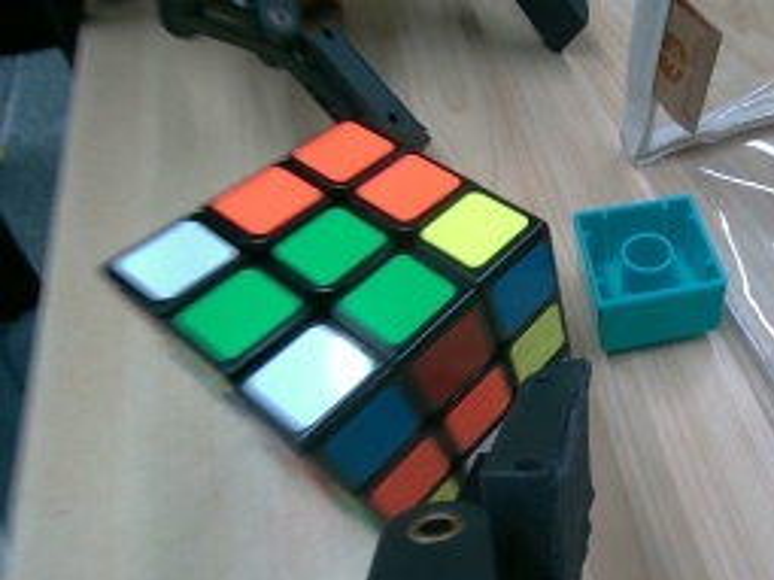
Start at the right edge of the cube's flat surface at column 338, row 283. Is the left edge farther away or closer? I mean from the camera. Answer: Farther away.
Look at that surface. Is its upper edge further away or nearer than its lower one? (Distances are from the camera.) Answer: Further away.
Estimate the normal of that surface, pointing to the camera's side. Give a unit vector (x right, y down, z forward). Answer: [-0.28, -0.62, -0.74]
